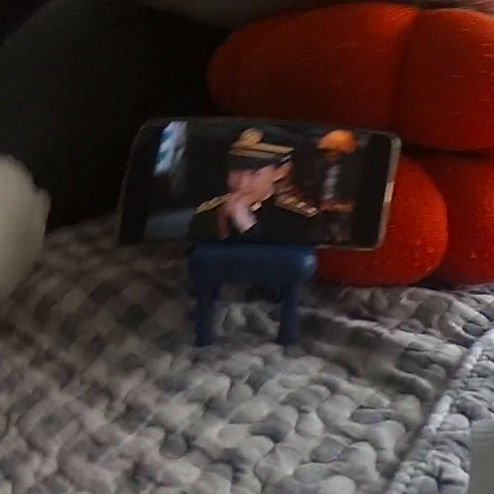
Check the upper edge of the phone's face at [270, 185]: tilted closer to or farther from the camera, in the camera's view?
farther
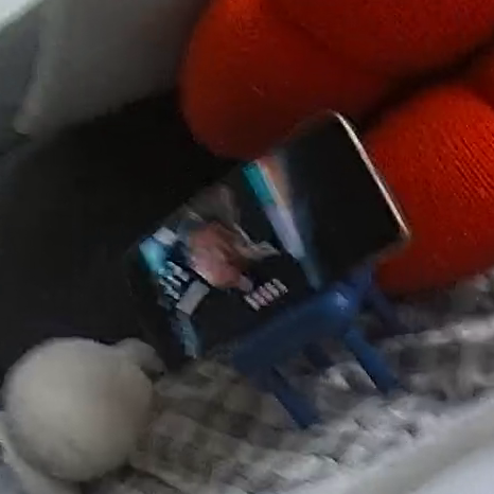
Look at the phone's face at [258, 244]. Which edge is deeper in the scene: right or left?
left
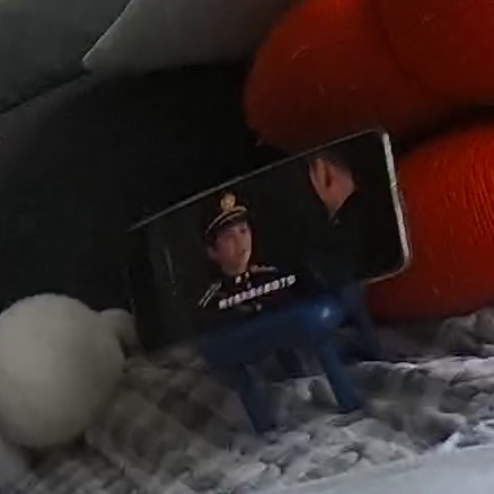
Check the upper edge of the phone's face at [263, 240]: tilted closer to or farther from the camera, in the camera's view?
farther
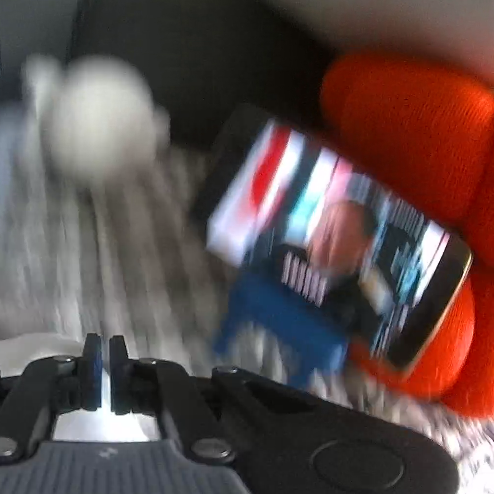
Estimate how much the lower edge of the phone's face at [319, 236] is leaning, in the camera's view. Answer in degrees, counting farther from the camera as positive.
-5
